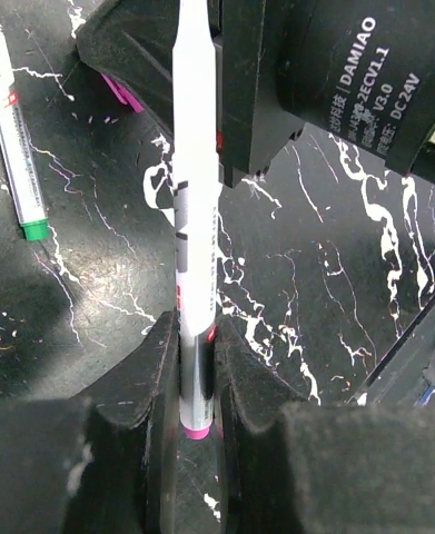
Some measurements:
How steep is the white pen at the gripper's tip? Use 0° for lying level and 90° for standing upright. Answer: 22°.
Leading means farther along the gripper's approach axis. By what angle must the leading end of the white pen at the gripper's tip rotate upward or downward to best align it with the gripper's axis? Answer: Turn it 73° down.
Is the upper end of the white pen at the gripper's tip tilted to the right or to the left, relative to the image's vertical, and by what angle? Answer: 0°.
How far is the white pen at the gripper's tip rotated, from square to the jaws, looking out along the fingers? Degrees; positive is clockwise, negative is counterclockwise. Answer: 1
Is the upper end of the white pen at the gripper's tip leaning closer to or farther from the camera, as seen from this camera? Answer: Closer.
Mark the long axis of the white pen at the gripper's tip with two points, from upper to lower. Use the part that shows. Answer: (197, 0) and (195, 438)
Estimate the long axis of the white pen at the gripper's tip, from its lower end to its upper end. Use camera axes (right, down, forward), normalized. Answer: x=0.03, y=-0.85, z=-0.53
